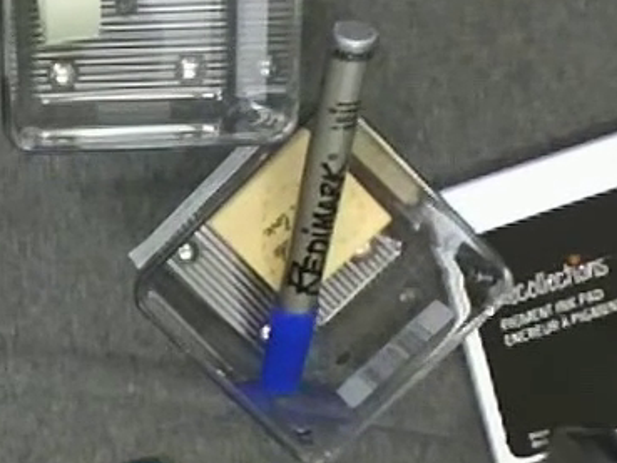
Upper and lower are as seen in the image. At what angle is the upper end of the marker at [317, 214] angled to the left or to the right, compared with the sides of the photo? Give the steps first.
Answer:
Ends: upper [359, 23]; lower [278, 397]
Result: To the right by 12°
